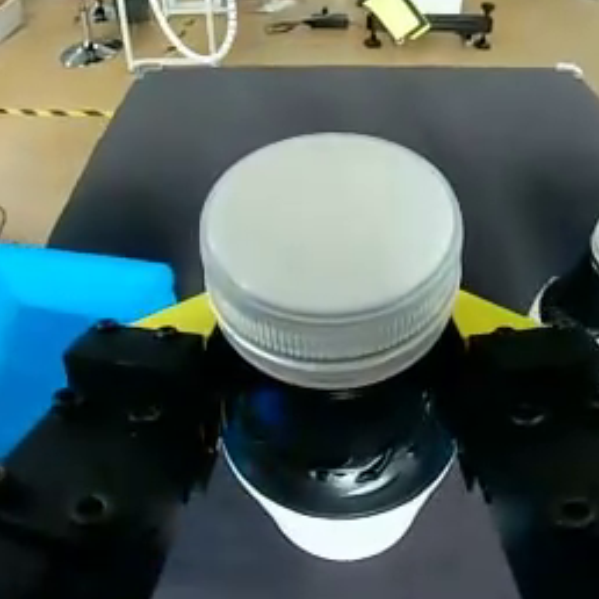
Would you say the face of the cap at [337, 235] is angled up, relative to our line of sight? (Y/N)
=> Y
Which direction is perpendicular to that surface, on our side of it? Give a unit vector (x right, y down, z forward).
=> [-0.05, -0.48, -0.88]
